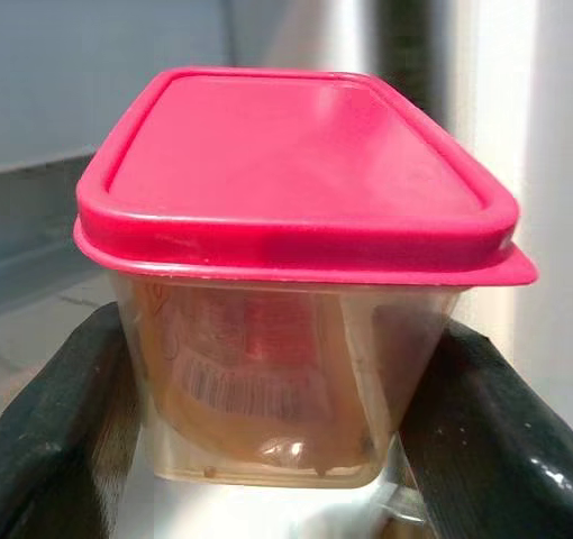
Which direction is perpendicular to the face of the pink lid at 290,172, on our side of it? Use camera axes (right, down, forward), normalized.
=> [0.10, -0.81, -0.58]
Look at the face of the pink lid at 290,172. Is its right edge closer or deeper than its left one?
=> Deeper.
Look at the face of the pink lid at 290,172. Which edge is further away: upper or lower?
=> Upper.
